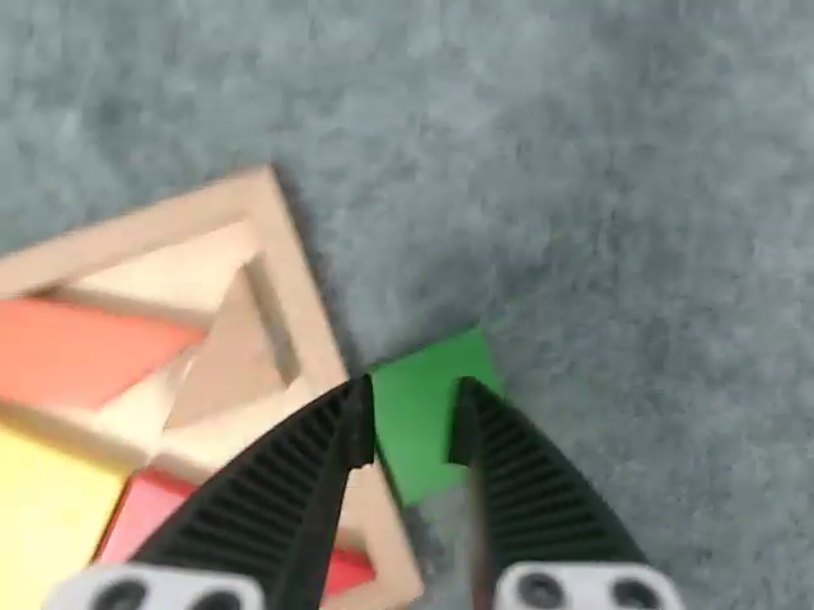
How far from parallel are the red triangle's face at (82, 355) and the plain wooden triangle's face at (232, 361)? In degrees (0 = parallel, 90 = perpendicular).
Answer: 0°
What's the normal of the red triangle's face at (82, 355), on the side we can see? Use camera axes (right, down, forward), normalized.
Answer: [0.07, 0.02, -1.00]
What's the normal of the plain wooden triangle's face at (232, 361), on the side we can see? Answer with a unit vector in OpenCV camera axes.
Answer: [0.06, 0.02, -1.00]
